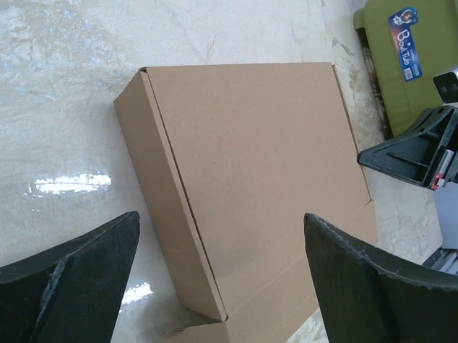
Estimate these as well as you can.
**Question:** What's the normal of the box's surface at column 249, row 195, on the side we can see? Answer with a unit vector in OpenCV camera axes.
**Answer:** [0.61, -0.15, -0.78]

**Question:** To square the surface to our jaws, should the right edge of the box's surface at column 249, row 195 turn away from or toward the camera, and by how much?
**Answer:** turn it toward the camera by 38 degrees

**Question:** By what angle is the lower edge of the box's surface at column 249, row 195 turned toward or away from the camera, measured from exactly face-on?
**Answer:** toward by 7 degrees

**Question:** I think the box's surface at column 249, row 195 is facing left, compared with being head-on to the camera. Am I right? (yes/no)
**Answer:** no

